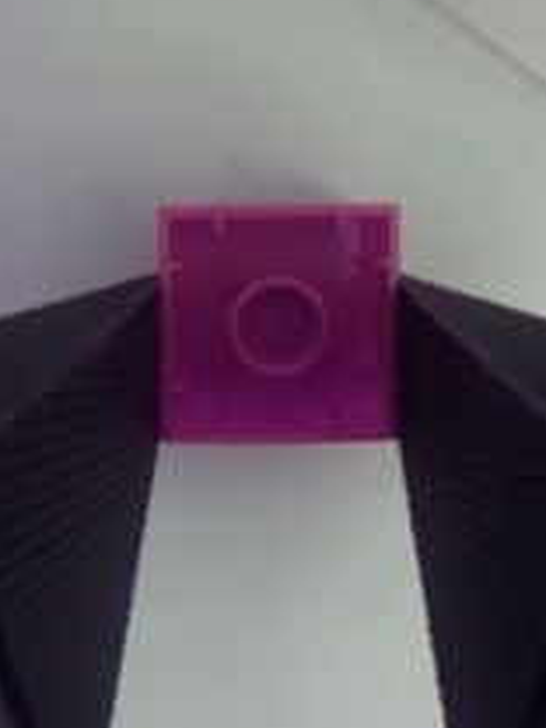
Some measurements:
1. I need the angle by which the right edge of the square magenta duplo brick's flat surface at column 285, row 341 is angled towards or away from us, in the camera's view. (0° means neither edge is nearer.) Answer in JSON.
{"direction": "none", "degrees": 0}
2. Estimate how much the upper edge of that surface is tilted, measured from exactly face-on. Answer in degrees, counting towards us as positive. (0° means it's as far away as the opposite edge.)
8
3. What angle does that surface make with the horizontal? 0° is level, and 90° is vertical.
3°
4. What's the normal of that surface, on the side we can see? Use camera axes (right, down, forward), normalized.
(-0.02, 0.17, -0.99)
